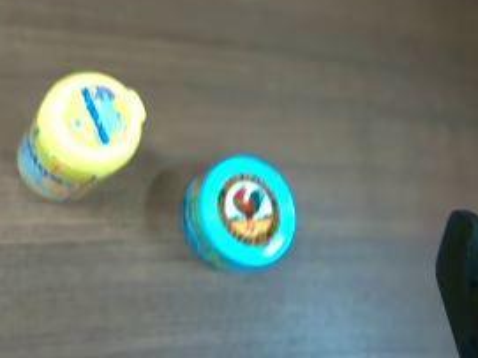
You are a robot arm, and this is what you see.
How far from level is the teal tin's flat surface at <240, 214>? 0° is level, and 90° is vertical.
2 degrees
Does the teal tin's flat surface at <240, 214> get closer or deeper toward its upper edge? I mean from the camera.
deeper
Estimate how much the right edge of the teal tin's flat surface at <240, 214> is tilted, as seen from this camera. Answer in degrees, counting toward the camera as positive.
-32
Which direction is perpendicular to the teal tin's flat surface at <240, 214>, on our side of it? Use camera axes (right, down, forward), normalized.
[0.51, -0.25, -0.82]
